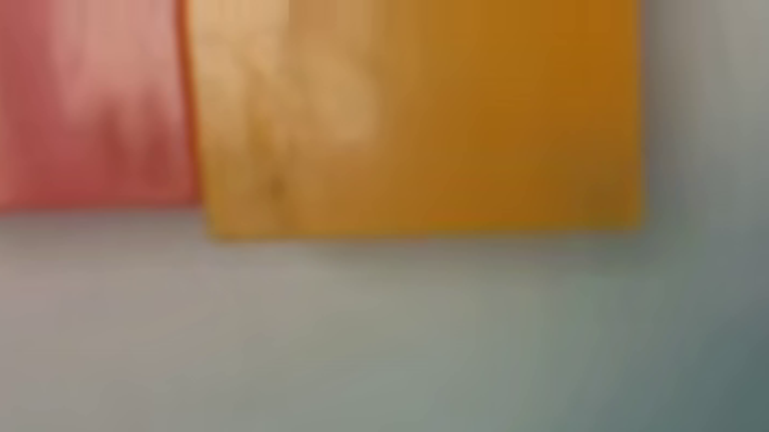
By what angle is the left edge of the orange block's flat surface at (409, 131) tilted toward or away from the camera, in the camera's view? 2 deg away
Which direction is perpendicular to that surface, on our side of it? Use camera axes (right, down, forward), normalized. (-0.05, 0.04, -1.00)
